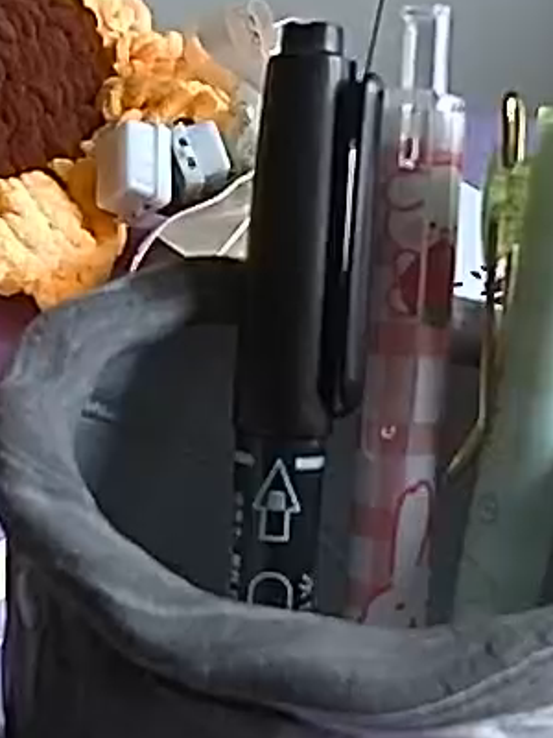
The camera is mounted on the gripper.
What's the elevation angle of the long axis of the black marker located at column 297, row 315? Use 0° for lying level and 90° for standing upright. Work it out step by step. Ends: upper column 326, row 23; lower column 268, row 607
Axis, lower to upper (right, down, forward): x=0.10, y=-0.99, z=-0.10
Up: x=0.17, y=-0.84, z=-0.52
Result: 64 degrees
